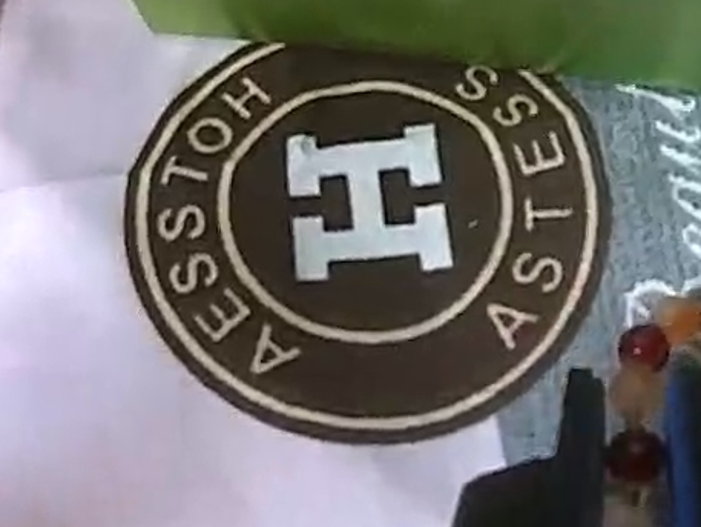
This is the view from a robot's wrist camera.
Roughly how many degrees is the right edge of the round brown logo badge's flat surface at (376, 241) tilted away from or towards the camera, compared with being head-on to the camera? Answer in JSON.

{"direction": "towards", "degrees": 3}

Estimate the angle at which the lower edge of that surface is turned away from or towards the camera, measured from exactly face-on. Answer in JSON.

{"direction": "towards", "degrees": 20}

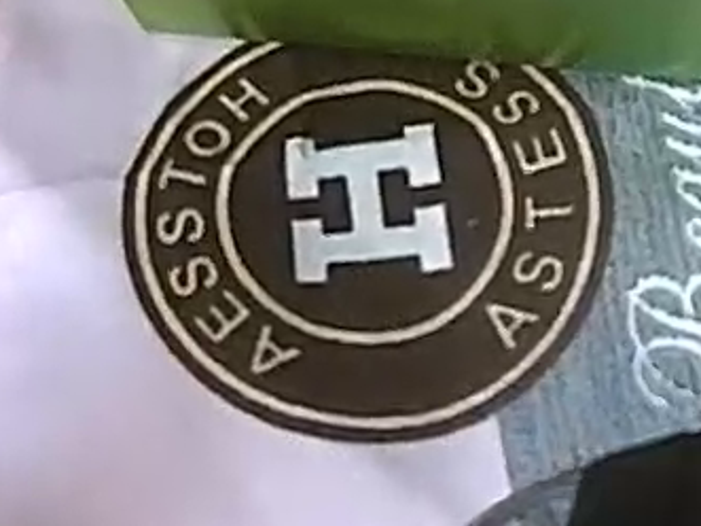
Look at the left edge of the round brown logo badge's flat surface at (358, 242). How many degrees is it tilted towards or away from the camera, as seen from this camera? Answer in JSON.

{"direction": "away", "degrees": 8}

